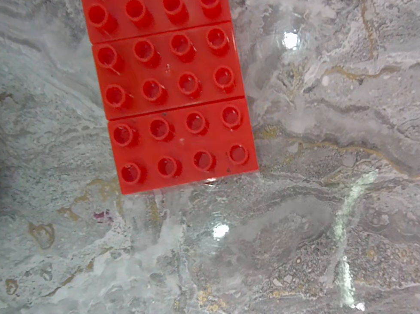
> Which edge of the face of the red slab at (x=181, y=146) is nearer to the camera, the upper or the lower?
lower
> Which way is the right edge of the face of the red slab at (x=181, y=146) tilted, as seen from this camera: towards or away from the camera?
towards
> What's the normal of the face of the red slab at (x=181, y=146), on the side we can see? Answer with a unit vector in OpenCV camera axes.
(-0.19, -0.12, -0.97)
